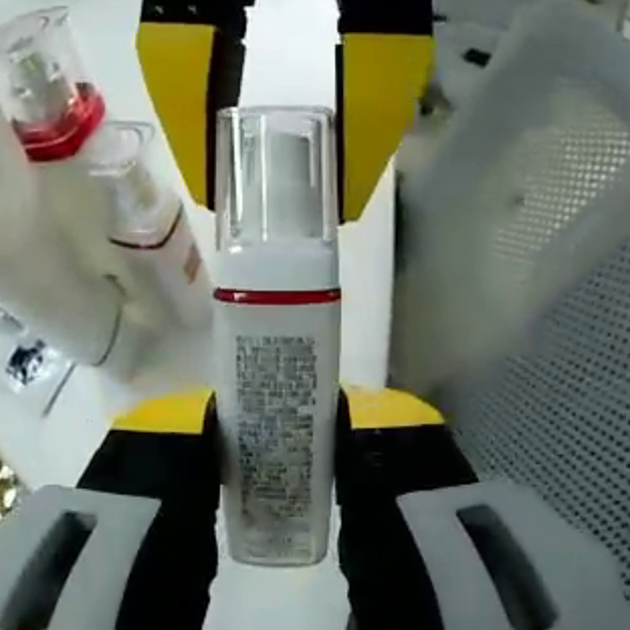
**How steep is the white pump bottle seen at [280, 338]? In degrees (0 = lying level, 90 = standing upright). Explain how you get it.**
Ends: upper [275, 105]; lower [282, 566]
Axis, lower to upper (right, down, forward): x=-0.01, y=-0.98, z=-0.20
Up: x=0.00, y=-0.46, z=-0.89
Result: 39 deg

